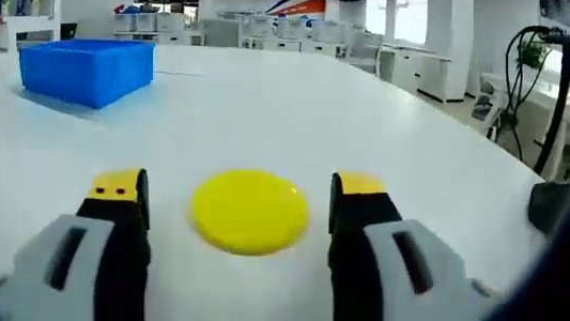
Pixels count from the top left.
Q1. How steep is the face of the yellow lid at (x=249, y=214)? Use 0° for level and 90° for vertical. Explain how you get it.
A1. Normal (right, down, forward): (0.16, -0.75, -0.64)
Up: (0.13, -0.83, -0.54)
Result: 8°

